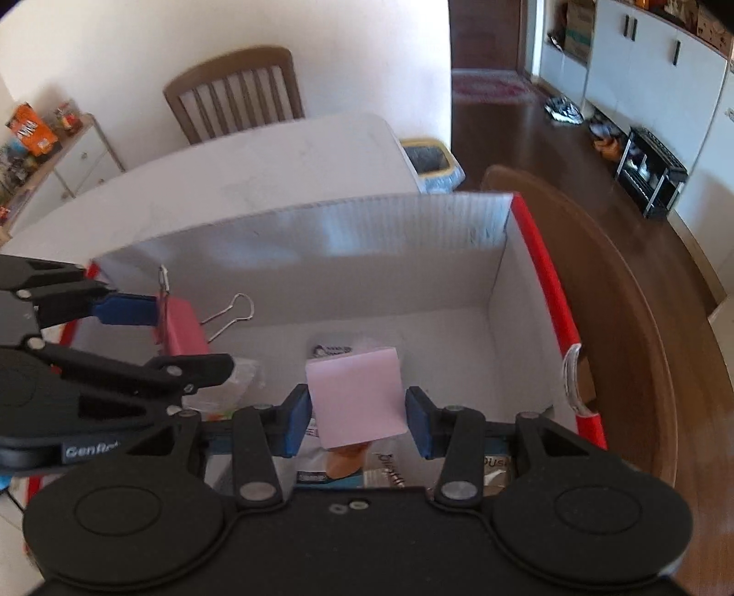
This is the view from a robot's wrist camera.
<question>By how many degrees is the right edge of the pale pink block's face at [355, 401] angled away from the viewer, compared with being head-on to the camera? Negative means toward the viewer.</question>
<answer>4</answer>
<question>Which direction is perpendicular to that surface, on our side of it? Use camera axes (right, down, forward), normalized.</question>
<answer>(0.10, -0.20, -0.97)</answer>
